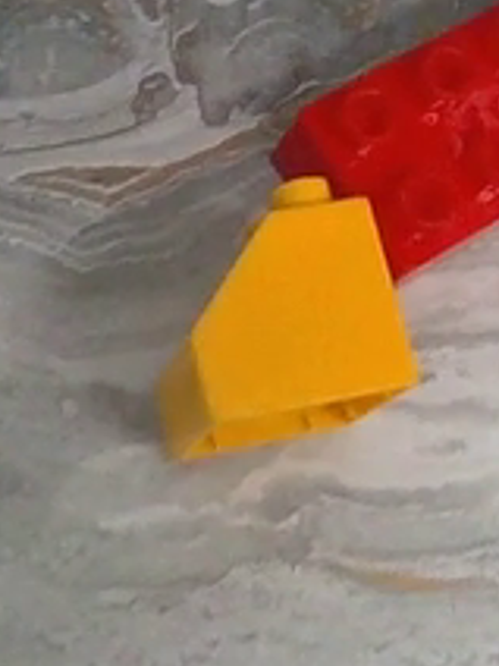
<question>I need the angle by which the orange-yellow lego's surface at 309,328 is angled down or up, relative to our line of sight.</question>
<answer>15 deg up</answer>
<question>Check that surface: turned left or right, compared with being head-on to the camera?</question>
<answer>right</answer>
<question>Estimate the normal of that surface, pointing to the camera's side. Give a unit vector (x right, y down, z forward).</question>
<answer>(0.24, -0.24, -0.94)</answer>
